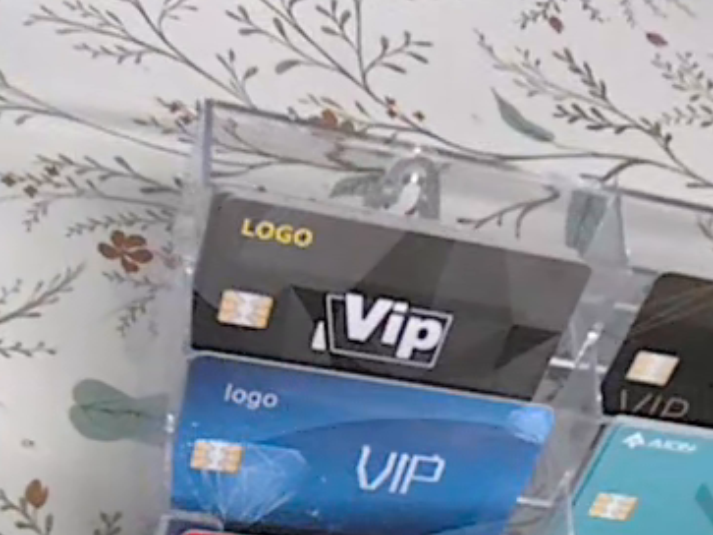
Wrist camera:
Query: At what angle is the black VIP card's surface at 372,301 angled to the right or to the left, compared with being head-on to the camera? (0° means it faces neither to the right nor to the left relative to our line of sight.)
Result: To the right by 7°.
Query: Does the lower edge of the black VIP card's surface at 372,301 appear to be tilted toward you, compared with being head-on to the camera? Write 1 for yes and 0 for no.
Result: 0
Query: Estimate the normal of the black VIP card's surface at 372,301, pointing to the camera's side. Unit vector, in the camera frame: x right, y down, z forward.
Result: x=0.09, y=0.59, z=-0.80
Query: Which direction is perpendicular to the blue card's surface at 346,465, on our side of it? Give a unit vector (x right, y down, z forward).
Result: x=0.10, y=0.56, z=-0.82
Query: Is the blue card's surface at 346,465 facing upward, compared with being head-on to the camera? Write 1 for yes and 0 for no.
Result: 0
